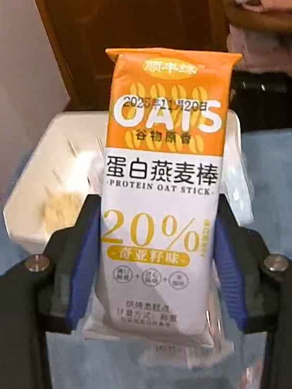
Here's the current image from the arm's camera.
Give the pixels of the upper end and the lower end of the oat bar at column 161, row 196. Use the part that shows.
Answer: column 176, row 47 and column 144, row 343
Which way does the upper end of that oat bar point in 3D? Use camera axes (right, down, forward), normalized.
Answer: [0.10, -0.98, -0.19]
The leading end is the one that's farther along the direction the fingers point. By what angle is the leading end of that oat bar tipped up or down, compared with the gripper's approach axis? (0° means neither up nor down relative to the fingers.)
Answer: 72° up
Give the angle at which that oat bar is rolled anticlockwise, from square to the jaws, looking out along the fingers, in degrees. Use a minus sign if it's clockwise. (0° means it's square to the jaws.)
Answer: -6
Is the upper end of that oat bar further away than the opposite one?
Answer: No
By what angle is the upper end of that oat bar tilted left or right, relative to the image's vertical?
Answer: 6° right
